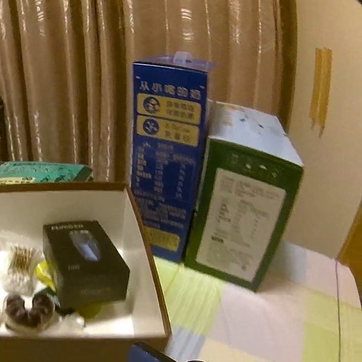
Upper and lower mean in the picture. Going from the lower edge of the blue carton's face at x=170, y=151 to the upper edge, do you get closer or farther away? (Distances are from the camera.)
Closer
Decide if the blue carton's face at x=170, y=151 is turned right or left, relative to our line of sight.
Left
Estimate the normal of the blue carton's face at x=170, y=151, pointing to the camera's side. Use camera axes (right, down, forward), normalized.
x=-0.18, y=0.40, z=-0.90
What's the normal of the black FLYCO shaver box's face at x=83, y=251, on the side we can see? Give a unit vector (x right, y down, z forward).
x=0.16, y=-0.93, z=-0.32
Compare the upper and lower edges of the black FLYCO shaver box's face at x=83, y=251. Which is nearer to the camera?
Lower
